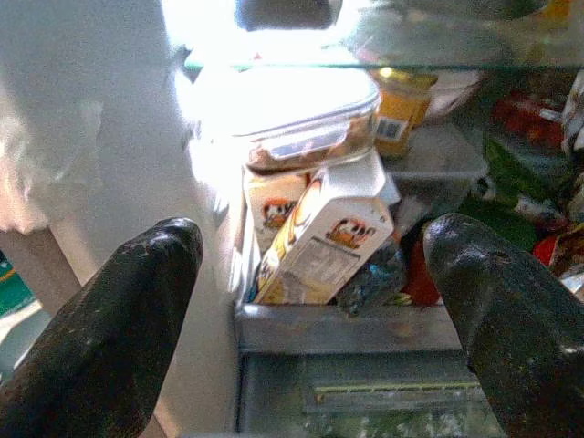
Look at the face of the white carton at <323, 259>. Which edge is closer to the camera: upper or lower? Upper
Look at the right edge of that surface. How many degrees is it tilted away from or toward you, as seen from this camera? Toward by 3 degrees
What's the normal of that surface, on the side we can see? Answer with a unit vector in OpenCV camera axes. [-0.10, 0.63, -0.77]
